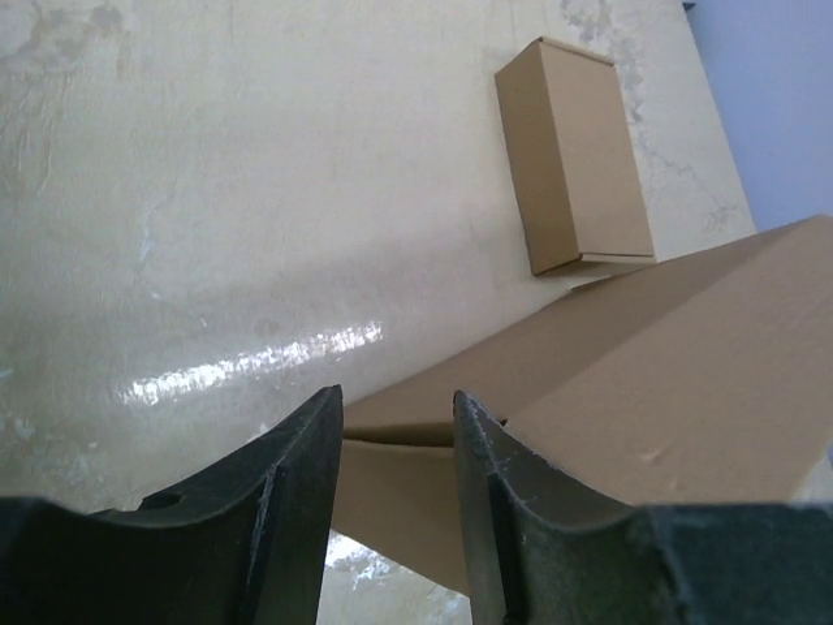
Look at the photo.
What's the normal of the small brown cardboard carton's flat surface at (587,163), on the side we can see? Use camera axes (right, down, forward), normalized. (0.49, -0.19, -0.85)
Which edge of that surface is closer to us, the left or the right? Left
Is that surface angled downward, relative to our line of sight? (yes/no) No
